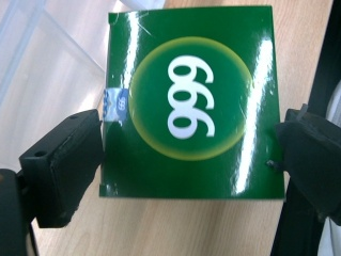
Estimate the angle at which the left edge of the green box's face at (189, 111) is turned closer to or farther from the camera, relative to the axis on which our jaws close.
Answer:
farther by 5 degrees
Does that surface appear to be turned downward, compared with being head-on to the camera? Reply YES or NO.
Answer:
NO
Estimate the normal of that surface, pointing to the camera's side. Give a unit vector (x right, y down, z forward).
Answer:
x=-0.11, y=-0.14, z=-0.98
